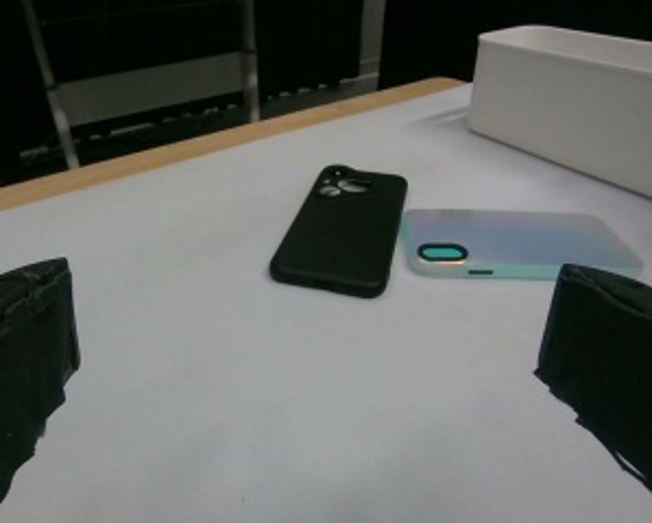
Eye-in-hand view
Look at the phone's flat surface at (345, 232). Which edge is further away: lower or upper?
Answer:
upper
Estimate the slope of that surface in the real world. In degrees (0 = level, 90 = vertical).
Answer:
1°
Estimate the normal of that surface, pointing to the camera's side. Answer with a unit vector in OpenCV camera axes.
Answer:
[0.05, -0.80, -0.59]
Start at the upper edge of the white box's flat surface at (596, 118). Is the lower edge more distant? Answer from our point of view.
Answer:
yes
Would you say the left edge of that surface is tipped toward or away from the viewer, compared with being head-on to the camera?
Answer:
away
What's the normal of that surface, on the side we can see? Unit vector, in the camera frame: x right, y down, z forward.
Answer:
[-0.80, 0.37, -0.47]
